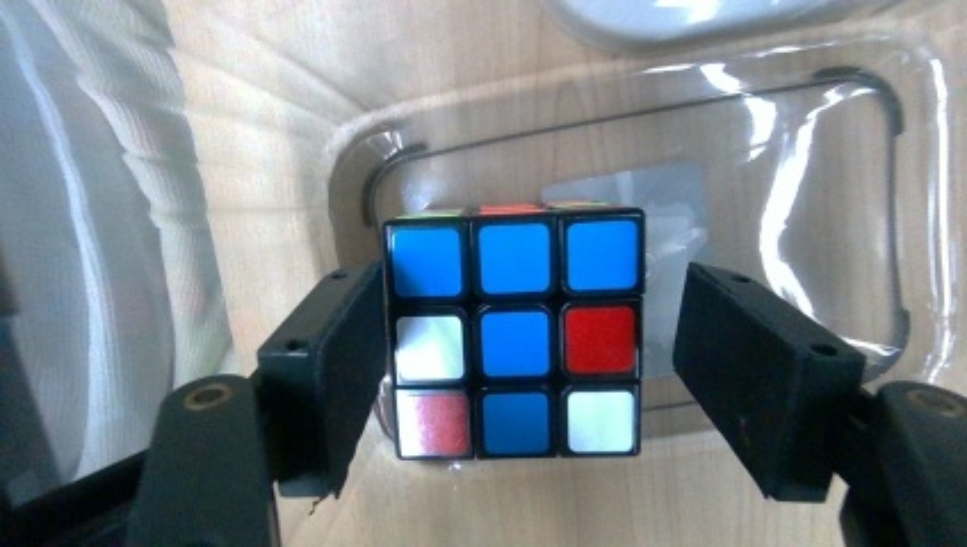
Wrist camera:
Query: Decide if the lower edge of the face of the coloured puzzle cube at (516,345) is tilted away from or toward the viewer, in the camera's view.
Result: Away.
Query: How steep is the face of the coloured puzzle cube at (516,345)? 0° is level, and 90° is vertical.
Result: 3 degrees.
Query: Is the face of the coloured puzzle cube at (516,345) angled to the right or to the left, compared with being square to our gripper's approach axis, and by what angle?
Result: Left by 5 degrees.
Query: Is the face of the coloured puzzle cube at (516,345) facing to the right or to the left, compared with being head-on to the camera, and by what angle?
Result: 0 degrees.
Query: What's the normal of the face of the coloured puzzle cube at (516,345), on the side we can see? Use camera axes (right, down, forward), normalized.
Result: x=-0.07, y=0.14, z=-0.99
